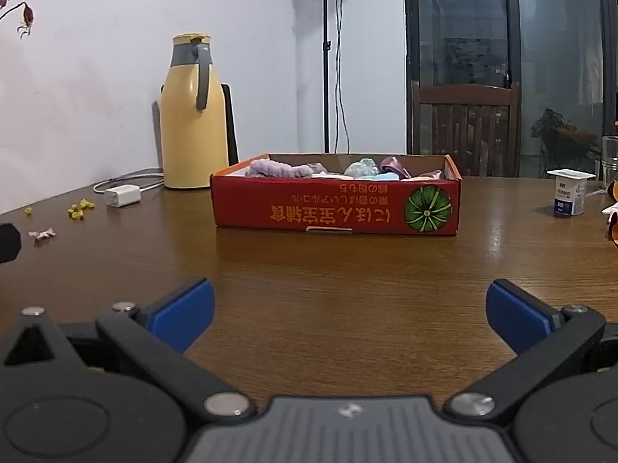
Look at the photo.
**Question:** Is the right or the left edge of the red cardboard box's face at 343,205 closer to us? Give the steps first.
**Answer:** Normal (right, down, forward): x=-0.25, y=0.35, z=-0.90
Result: the right edge

